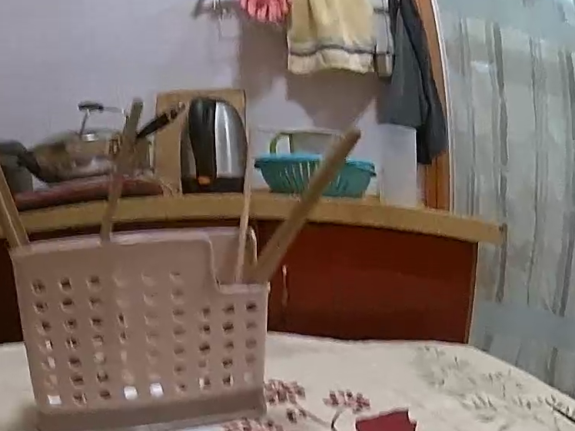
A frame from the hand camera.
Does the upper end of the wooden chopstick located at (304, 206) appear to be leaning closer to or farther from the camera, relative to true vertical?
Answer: closer
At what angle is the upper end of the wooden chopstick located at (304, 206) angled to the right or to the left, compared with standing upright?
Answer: 31° right
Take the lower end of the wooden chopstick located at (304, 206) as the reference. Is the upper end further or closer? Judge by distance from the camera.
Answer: closer
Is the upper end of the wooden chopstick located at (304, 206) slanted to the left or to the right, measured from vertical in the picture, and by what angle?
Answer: 33° right
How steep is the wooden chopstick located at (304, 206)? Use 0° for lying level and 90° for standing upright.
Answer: 54°
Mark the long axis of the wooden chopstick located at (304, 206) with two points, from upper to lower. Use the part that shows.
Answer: (356, 128) and (252, 286)
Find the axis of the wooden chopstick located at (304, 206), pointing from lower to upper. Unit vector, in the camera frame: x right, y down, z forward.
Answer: (0.50, -0.79, -0.35)
